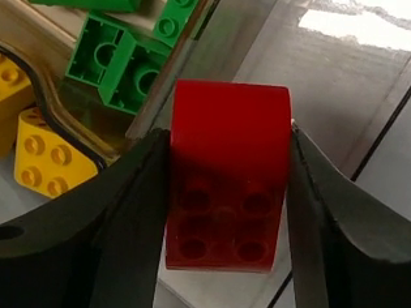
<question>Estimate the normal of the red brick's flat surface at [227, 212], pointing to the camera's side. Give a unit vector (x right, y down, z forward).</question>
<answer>[-0.02, 0.53, -0.85]</answer>
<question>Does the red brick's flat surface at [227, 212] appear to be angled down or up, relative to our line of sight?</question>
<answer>Down.</answer>
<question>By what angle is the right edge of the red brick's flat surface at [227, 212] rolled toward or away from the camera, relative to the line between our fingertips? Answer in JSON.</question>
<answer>{"direction": "away", "degrees": 4}</answer>
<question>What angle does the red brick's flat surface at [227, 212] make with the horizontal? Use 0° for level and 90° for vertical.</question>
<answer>32°.</answer>
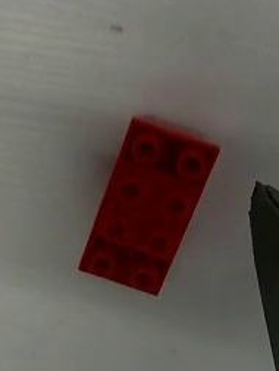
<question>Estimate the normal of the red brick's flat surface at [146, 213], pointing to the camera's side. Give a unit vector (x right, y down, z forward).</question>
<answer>[-0.10, 0.35, -0.93]</answer>
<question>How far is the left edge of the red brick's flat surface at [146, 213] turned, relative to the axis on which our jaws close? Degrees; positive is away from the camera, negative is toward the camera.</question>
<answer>6</answer>
